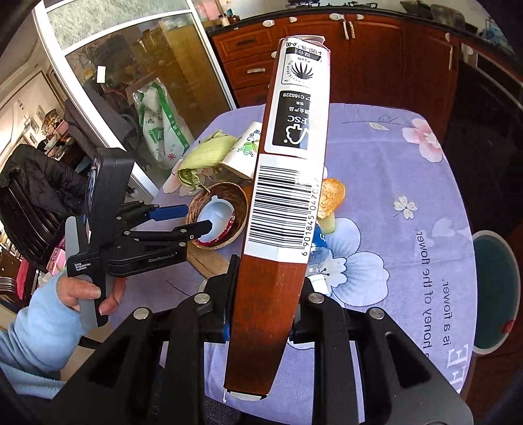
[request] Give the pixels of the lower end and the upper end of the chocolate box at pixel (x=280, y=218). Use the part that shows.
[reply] (x=243, y=398) and (x=304, y=34)
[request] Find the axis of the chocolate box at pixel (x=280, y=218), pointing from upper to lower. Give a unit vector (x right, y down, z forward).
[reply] [-0.16, 0.99, 0.05]
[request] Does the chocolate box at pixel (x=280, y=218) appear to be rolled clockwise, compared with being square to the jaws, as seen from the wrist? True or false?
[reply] true
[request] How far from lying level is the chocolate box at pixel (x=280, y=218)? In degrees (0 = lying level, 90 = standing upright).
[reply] 34 degrees
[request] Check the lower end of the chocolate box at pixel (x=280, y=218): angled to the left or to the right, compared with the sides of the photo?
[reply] left
